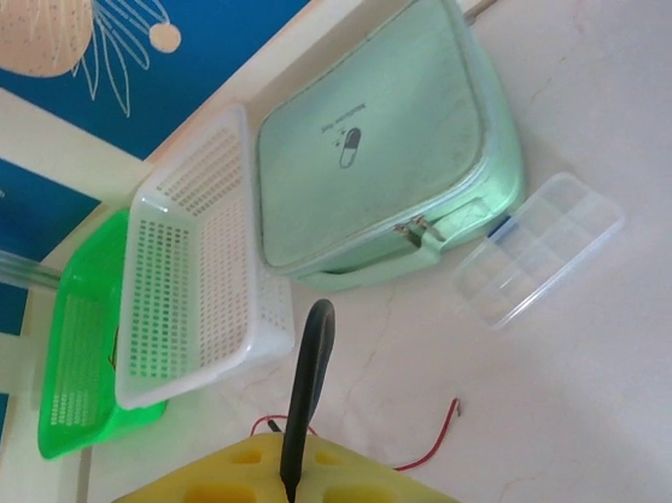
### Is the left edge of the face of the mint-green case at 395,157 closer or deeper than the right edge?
Deeper

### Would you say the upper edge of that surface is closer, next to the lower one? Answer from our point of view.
No

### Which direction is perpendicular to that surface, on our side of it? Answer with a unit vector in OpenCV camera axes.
x=-0.62, y=-0.31, z=-0.72

